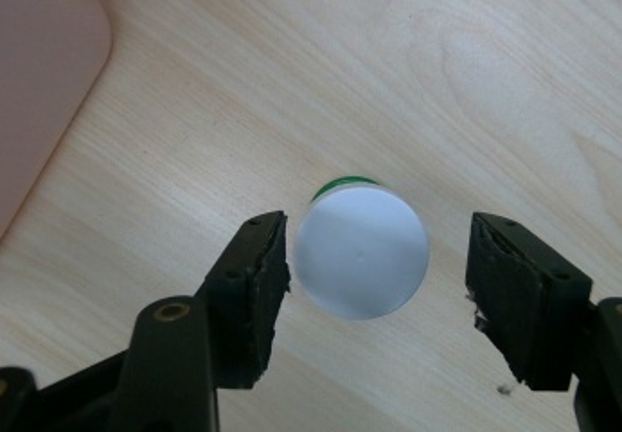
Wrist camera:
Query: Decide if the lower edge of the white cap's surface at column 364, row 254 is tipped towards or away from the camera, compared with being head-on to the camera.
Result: Away from the camera
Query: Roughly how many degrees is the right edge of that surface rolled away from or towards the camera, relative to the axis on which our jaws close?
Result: 1° away from the camera
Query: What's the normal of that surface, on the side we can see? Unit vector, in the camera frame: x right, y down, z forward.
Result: x=-0.06, y=0.16, z=-0.98
